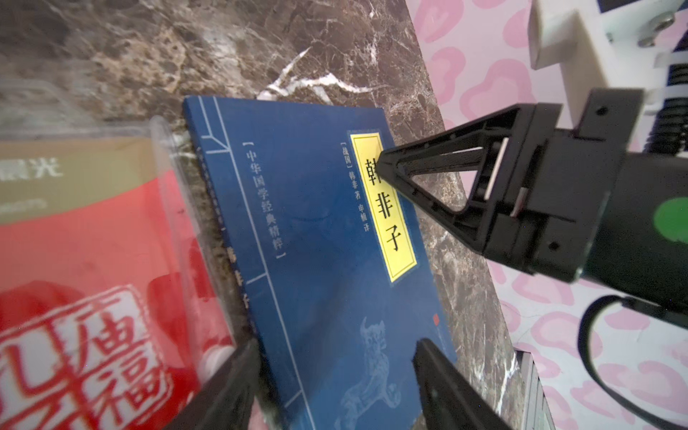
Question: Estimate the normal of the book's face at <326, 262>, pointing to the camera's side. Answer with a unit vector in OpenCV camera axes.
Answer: x=0.67, y=-0.18, z=-0.72

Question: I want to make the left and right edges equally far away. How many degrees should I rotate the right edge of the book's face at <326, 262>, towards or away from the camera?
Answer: Turn it 38 deg towards the camera.

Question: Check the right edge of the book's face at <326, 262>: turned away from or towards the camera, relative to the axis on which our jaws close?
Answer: Away.

